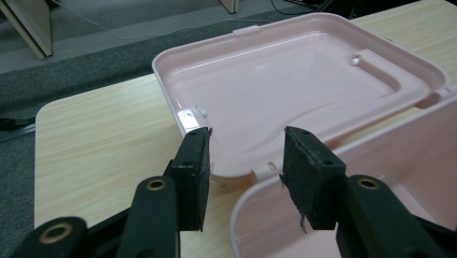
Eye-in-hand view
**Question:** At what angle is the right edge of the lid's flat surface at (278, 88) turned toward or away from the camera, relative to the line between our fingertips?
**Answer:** toward by 2 degrees

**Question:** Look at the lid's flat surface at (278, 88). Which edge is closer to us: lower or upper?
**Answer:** lower

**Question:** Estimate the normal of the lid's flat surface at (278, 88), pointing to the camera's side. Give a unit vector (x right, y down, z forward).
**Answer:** [-0.03, -0.60, -0.80]

